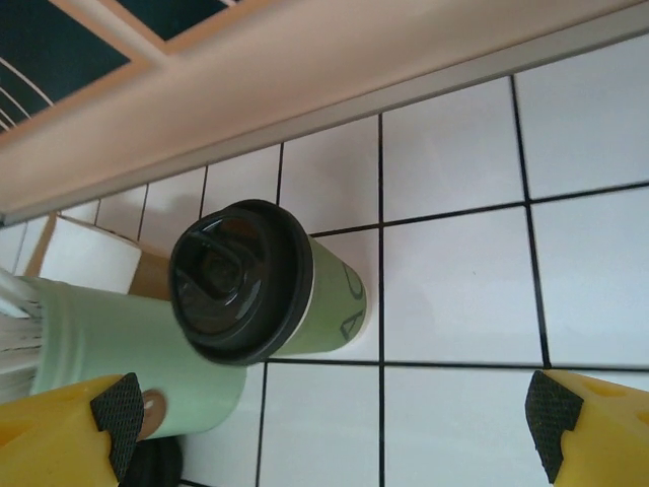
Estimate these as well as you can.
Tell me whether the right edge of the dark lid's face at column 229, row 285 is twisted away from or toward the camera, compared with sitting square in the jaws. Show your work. Normal (right, down, forward): x=-0.50, y=-0.25, z=-0.83
Line between the fingertips: x=1.00, y=-0.02, z=-0.01
Result: toward
